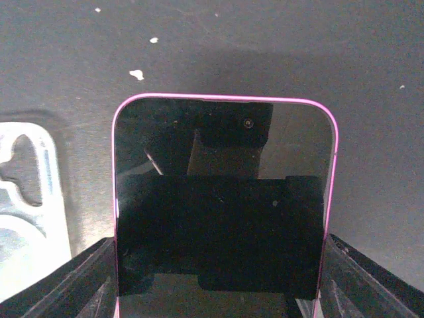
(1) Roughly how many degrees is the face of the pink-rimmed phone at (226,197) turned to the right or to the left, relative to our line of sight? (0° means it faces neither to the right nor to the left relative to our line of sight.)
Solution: 4° right
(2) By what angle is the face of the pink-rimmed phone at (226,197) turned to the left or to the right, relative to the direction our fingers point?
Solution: 2° right
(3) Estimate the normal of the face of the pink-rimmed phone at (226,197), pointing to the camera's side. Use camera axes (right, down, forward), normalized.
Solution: (0.01, 0.02, -1.00)
